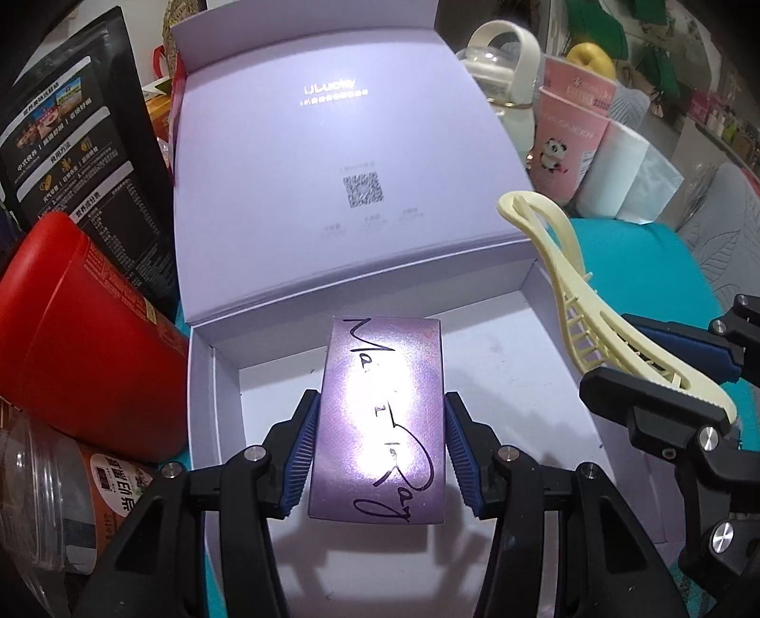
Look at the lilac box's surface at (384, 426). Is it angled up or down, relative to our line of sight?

Up.

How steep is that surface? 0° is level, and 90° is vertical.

3°.

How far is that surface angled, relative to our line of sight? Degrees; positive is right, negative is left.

2

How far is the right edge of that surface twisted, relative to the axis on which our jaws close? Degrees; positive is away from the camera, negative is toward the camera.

0

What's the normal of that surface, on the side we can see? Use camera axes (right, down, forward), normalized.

[0.01, -0.58, -0.82]

